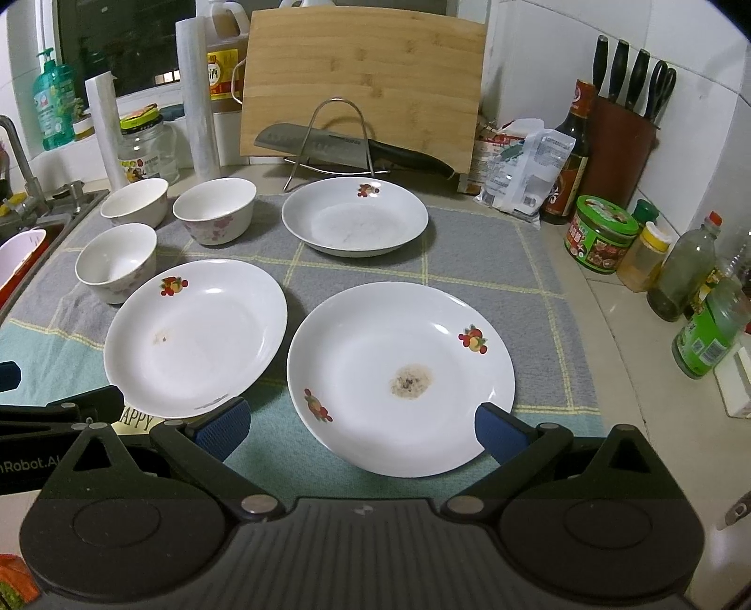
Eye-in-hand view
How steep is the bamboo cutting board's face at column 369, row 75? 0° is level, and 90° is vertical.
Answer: 71 degrees
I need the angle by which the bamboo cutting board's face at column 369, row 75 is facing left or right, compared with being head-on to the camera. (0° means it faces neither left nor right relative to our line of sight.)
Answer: 3 degrees left
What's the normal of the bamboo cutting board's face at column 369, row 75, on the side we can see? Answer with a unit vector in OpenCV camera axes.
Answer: x=-0.03, y=0.45, z=-0.89
